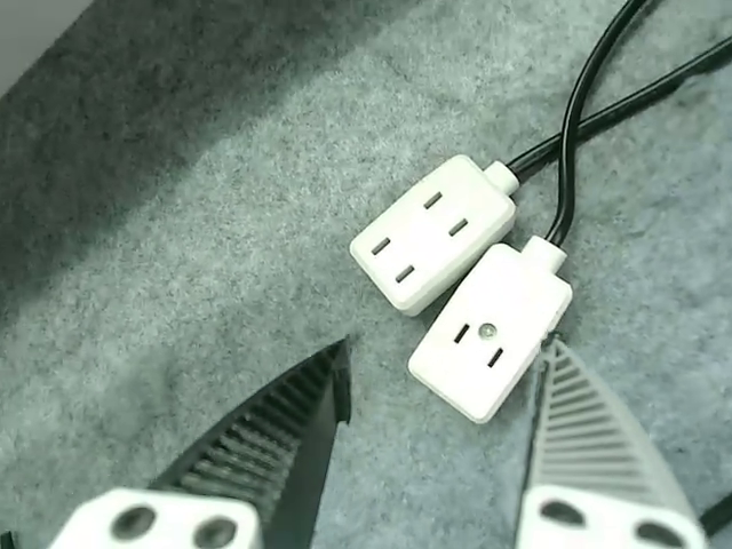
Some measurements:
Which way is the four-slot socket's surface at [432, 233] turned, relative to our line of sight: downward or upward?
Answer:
up
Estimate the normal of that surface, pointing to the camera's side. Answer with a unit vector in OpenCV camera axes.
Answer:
x=-0.24, y=-0.19, z=-0.95
